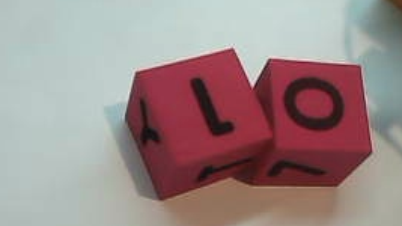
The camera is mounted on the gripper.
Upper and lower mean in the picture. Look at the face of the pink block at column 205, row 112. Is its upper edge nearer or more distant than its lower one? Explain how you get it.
Normal (right, down, forward): [0.19, -0.46, -0.87]
Result: More distant
